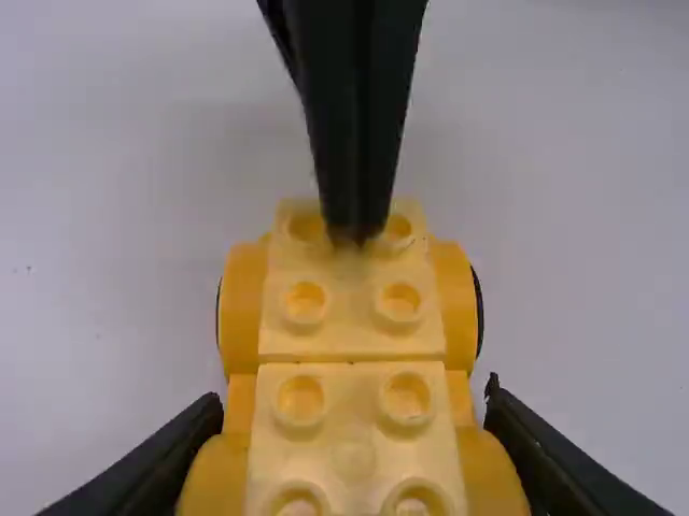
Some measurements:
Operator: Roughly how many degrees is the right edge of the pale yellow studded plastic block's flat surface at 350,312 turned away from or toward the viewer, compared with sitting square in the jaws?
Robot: 1° away.
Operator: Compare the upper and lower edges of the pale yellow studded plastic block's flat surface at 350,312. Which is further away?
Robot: Upper.
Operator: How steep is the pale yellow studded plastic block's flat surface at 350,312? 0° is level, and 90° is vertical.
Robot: 5°.
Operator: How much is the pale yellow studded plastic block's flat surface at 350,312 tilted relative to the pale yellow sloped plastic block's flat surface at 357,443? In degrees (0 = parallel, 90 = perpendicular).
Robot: 1°.
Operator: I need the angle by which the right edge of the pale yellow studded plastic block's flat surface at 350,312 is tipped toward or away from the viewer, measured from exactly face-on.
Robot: 1° away.
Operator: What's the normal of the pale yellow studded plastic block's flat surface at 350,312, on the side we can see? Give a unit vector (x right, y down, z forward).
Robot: (0.00, -0.54, -0.84)
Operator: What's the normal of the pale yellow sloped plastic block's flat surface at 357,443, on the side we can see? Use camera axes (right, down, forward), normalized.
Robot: (-0.03, -0.53, -0.85)
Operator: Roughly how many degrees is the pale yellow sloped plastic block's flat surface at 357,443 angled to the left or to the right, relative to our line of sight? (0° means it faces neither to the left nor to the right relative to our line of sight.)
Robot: 0°.
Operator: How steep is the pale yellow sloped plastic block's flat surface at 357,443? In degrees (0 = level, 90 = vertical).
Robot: 6°.
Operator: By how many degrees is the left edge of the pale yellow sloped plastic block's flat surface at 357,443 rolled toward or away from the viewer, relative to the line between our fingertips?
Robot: 0°.
